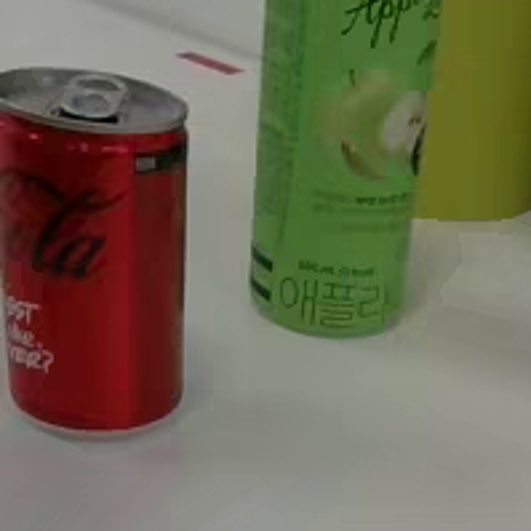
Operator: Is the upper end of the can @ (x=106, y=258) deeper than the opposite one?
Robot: nope
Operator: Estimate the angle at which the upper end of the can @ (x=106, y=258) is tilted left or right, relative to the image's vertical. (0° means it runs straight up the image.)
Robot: 1 degree right
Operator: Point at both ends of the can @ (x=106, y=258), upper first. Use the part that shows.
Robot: (x=110, y=74) and (x=102, y=432)
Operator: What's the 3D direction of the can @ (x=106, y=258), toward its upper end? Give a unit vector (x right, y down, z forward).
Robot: [0.12, -0.90, -0.43]
